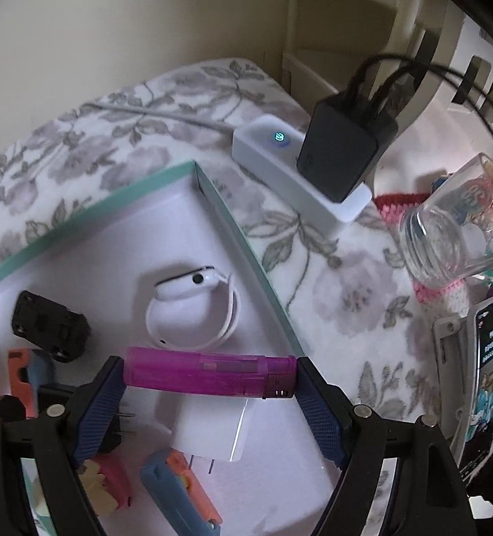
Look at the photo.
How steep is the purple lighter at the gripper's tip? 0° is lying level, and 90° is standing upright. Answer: 2°
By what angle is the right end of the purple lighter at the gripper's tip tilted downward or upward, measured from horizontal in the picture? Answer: downward by 5°
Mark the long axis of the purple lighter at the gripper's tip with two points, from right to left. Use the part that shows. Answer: x=296, y=379 and x=124, y=364
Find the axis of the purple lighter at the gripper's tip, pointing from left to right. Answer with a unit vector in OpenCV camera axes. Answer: x=0.99, y=0.08, z=0.09
